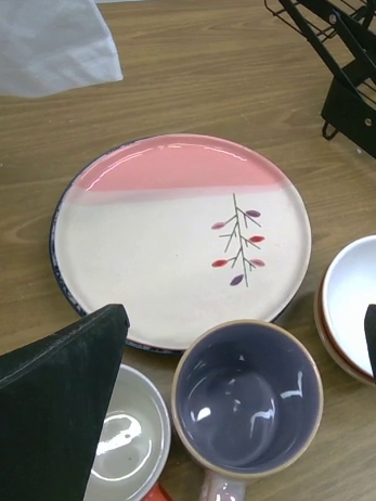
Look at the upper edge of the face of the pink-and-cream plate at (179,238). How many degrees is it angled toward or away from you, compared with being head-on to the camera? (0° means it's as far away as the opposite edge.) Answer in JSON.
{"direction": "away", "degrees": 32}

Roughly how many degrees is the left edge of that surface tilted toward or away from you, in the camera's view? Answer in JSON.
{"direction": "away", "degrees": 1}

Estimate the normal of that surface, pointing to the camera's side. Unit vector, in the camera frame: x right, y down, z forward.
(0.00, -0.51, -0.86)

